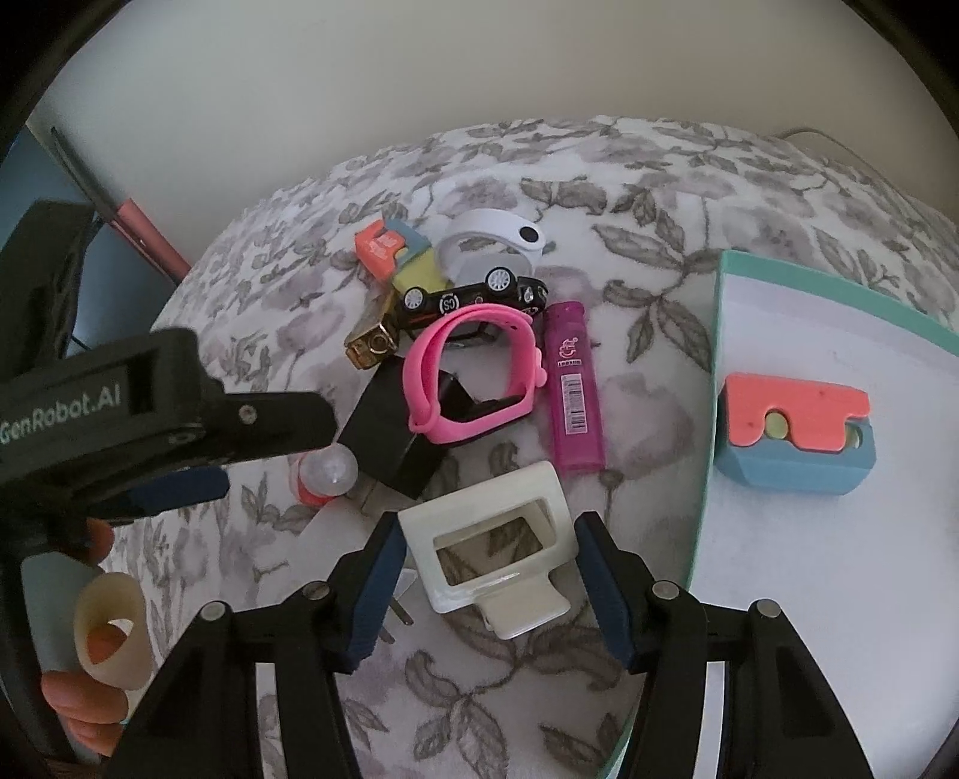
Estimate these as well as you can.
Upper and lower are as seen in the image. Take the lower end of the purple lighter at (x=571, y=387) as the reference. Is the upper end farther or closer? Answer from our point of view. farther
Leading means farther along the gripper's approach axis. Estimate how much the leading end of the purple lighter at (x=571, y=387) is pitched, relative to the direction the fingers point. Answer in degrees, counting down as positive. -50
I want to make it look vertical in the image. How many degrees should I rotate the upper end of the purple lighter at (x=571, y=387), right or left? turn it 5 degrees right
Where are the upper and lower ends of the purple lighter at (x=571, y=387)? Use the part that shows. (x=563, y=301) and (x=577, y=473)
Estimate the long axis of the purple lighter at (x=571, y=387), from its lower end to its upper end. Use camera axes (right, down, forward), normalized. (0.05, -0.87, 0.50)
